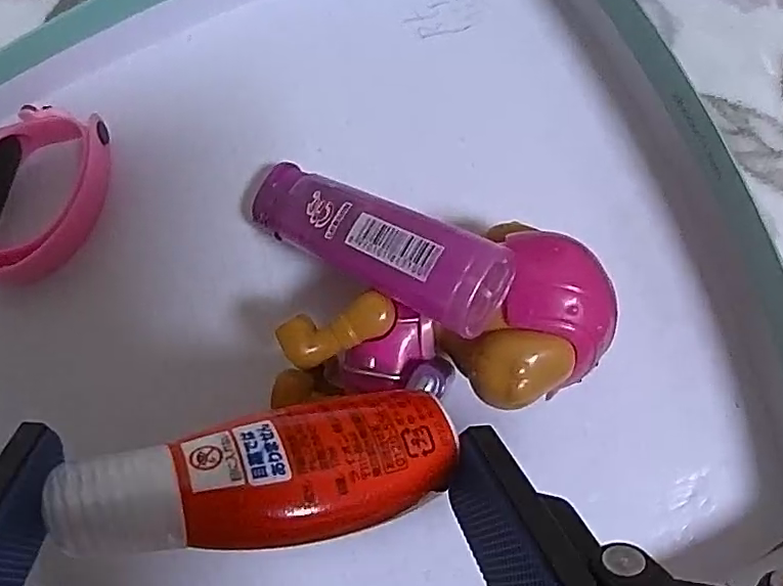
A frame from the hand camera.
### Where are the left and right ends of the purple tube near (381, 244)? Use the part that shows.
(258, 186) and (502, 305)

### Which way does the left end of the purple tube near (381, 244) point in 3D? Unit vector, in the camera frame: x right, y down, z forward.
(-0.74, -0.40, 0.54)

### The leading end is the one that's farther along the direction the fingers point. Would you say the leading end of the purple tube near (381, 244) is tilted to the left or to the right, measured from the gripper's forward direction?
to the left

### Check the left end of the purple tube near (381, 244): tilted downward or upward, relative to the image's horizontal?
upward

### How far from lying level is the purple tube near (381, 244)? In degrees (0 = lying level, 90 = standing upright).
22°

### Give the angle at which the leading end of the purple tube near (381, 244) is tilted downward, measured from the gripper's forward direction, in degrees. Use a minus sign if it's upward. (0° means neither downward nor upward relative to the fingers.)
-12

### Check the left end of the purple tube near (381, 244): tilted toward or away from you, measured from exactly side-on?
away from me

